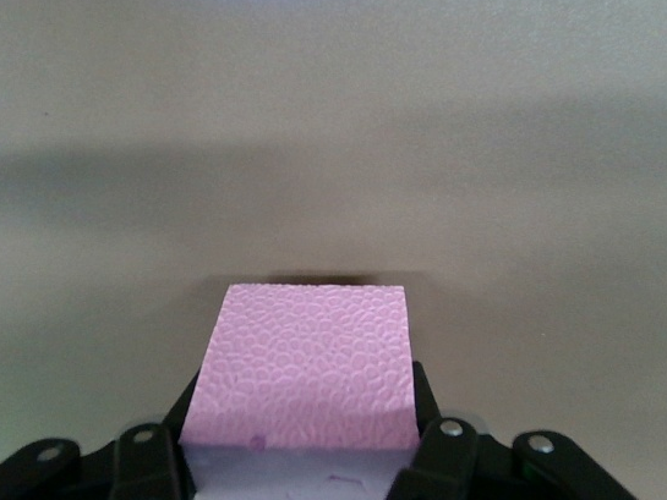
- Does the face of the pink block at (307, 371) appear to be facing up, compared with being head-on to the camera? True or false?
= True.
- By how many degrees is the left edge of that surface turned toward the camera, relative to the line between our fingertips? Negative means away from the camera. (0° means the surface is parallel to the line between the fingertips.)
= 1
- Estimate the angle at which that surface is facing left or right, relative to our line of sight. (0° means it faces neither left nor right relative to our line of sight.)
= Left by 3°.
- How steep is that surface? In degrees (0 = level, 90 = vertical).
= 75°.
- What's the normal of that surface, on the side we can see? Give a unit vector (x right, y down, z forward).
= x=-0.01, y=-0.80, z=-0.60
